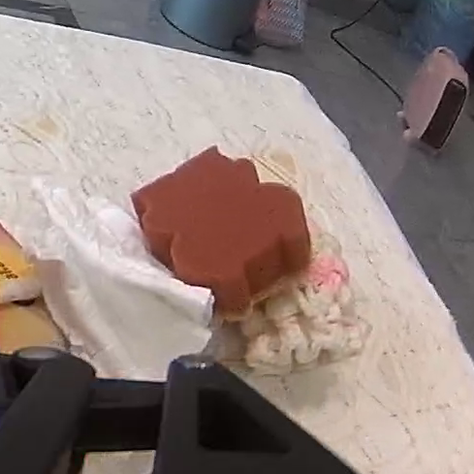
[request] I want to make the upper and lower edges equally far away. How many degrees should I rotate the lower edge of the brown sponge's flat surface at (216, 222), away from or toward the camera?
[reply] turn it 55° away from the camera
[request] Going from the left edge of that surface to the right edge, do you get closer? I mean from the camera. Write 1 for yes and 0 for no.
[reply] 1
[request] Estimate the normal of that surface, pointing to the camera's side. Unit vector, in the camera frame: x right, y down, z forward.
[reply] x=-0.25, y=-0.78, z=-0.57
